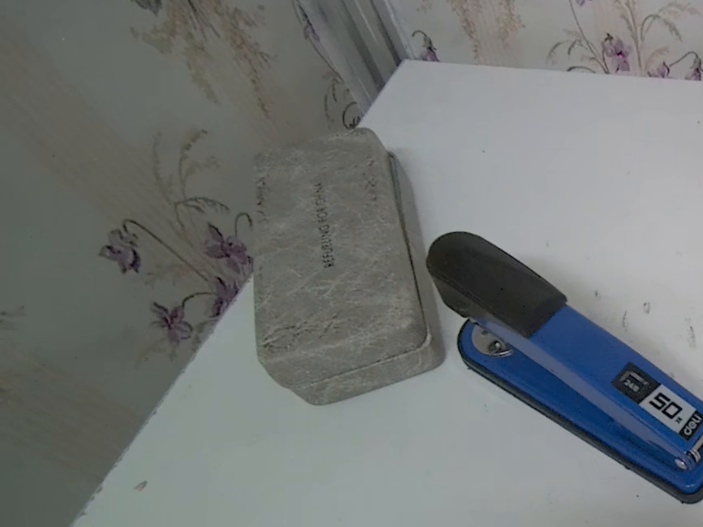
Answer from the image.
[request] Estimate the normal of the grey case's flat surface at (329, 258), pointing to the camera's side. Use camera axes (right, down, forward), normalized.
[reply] x=-0.38, y=-0.71, z=-0.59
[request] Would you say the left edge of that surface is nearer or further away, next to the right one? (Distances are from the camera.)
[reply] further away
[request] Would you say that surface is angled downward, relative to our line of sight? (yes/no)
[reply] no
